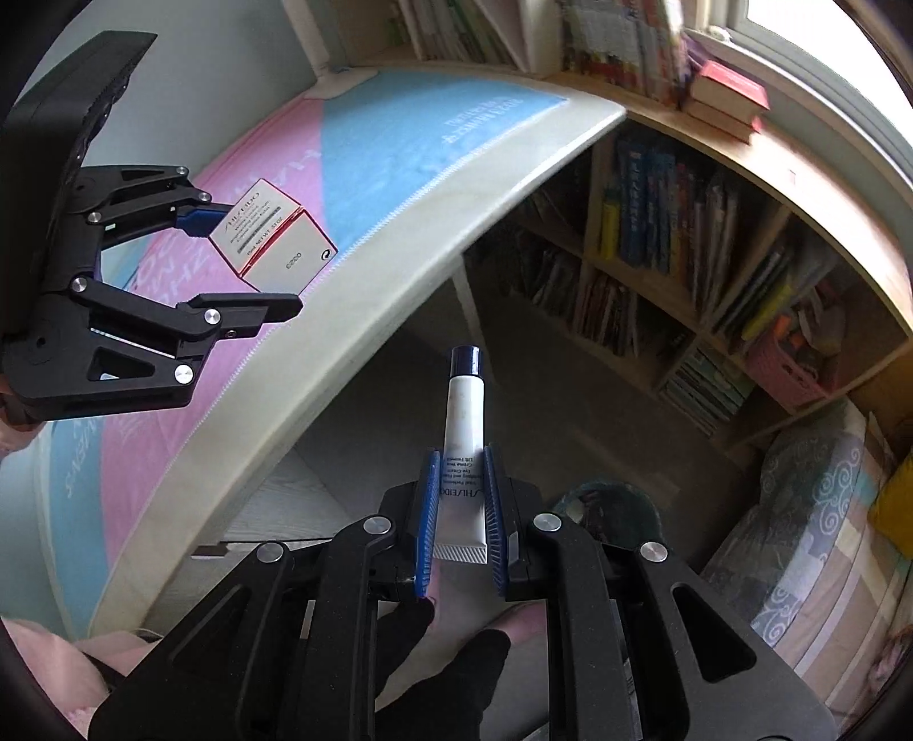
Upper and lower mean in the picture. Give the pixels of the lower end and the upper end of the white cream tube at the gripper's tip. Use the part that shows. (460, 563) and (466, 345)
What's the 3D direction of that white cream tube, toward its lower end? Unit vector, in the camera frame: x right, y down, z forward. [-0.03, 0.94, -0.35]
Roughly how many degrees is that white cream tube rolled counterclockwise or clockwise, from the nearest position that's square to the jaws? CW by 2°
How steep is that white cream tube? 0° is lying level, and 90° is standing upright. 1°
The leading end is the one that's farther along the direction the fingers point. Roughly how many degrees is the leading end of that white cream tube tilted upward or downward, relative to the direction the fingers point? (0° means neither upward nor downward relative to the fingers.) Up by 55°
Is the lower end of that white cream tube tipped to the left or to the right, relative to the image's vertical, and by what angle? Left by 2°
